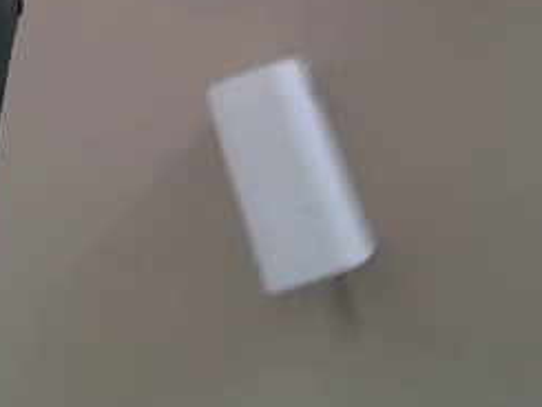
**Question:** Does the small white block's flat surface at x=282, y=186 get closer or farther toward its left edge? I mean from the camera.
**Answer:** farther

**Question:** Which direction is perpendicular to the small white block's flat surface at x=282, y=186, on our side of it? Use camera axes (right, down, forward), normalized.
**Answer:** x=-0.29, y=0.03, z=-0.96

